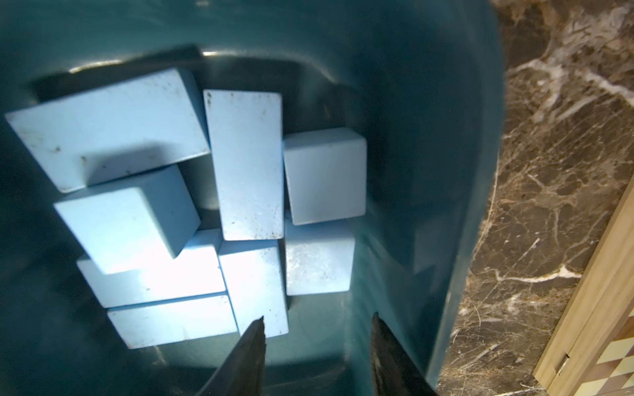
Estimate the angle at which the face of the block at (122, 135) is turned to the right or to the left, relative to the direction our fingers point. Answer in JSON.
{"direction": "right", "degrees": 7}
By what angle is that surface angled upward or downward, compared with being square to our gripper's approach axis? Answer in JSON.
{"direction": "up", "degrees": 2}
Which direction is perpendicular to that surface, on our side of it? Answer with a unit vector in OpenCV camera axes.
(0.13, 0.39, -0.91)
